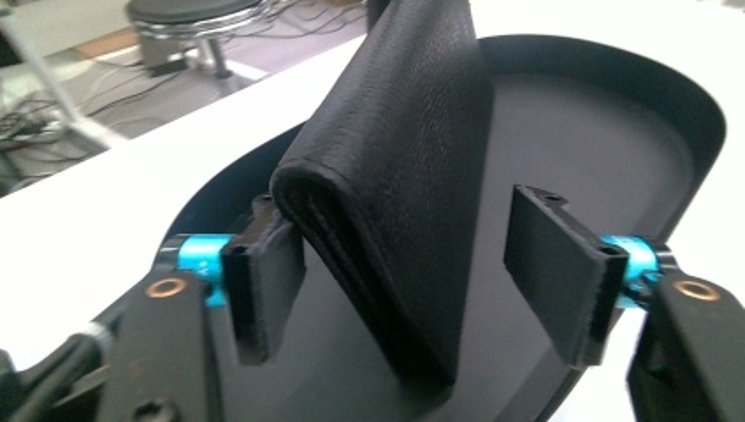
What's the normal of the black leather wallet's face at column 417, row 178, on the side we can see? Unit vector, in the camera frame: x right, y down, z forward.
(0.88, -0.08, -0.47)
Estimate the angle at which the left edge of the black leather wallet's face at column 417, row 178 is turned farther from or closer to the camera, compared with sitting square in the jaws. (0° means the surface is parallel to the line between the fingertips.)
Closer to the camera by 61 degrees
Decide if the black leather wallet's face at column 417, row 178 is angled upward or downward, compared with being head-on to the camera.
Upward
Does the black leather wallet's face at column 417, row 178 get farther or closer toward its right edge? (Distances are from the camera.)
Farther
